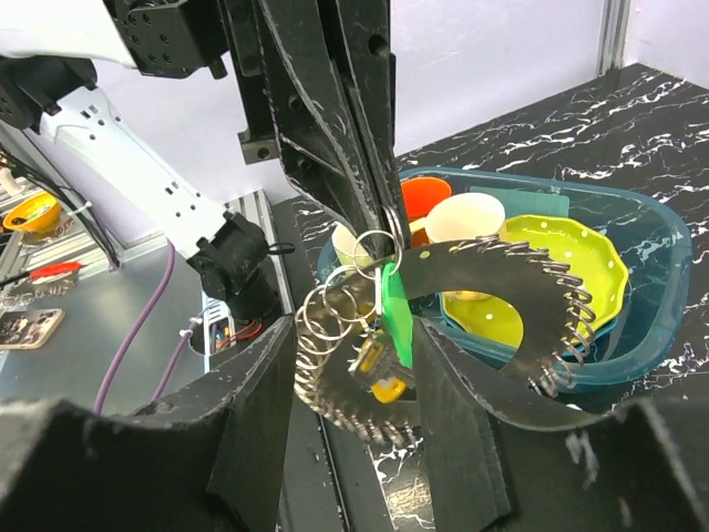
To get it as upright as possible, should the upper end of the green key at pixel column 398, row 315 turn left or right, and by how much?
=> turn it 6 deg left
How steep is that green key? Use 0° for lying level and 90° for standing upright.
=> 52 deg
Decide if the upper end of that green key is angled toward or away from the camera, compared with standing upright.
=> away
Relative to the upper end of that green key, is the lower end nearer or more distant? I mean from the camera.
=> more distant
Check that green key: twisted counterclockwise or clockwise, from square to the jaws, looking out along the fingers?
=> counterclockwise
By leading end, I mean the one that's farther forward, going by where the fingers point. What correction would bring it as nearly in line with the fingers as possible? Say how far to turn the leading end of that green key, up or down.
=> turn it 47 deg down
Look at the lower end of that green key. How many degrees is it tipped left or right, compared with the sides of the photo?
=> 13 deg right
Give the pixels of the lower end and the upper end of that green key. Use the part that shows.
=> column 410, row 368 and column 386, row 264
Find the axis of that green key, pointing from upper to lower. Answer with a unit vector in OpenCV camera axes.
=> [0.23, 0.97, 0.10]
